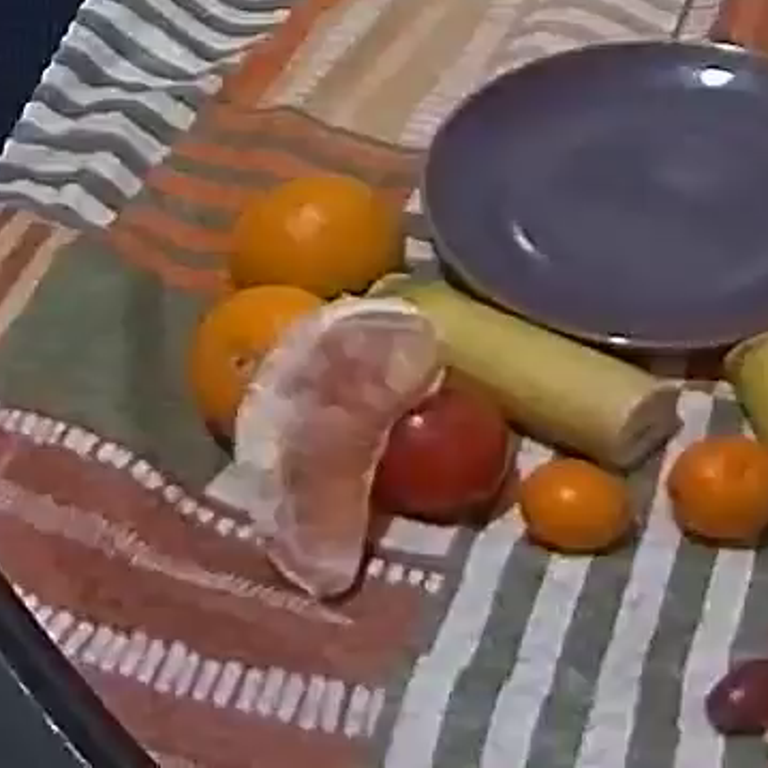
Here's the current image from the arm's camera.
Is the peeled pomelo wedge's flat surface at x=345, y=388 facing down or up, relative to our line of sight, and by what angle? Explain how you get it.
Normal (right, down, forward): x=-0.05, y=0.08, z=-1.00
Result: 5° down
